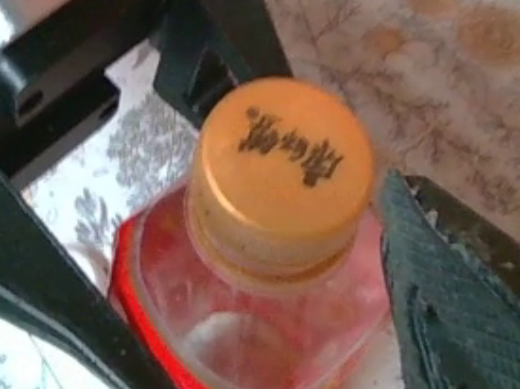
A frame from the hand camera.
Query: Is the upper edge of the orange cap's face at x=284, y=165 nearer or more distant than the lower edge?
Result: more distant
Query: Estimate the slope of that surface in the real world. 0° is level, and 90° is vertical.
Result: 10 degrees
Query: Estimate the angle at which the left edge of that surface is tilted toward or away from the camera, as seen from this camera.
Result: toward by 5 degrees
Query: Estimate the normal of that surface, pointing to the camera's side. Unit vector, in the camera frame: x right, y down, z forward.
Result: x=0.06, y=-0.31, z=-0.95
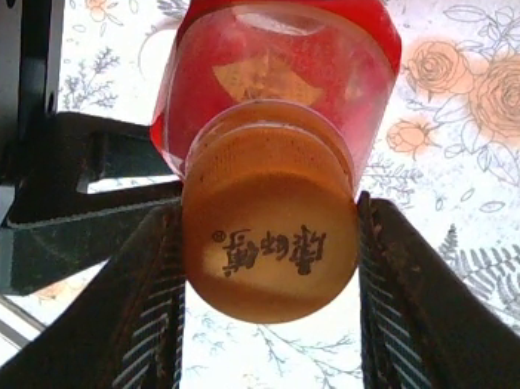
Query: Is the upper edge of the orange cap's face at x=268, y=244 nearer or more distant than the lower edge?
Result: nearer
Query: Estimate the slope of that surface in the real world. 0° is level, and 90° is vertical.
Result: 14 degrees
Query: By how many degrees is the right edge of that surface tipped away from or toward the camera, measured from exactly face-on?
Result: away by 2 degrees
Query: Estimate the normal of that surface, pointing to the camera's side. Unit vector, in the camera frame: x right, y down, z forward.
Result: x=0.01, y=0.44, z=-0.90
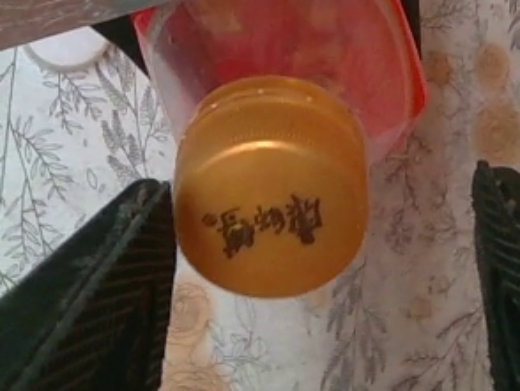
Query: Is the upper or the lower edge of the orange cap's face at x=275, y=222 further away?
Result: lower
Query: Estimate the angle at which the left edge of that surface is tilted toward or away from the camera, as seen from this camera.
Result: toward by 1 degree
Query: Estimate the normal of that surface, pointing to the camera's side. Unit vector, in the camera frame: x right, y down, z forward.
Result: x=0.00, y=0.56, z=-0.83
